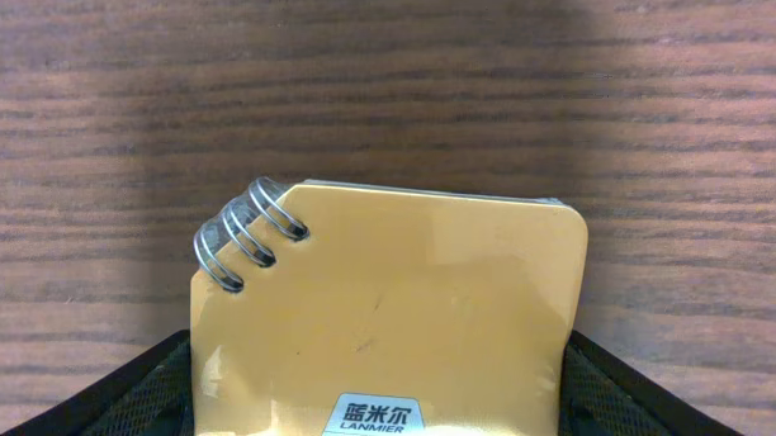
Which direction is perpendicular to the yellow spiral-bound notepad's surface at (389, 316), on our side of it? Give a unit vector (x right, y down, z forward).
[0.05, 0.14, -0.99]

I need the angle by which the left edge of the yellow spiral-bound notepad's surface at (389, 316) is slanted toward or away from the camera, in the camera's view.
4° toward

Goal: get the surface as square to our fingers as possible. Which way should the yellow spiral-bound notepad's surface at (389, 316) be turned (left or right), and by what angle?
turn it 1° left

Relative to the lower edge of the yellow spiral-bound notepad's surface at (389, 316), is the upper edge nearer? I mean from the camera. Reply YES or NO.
YES

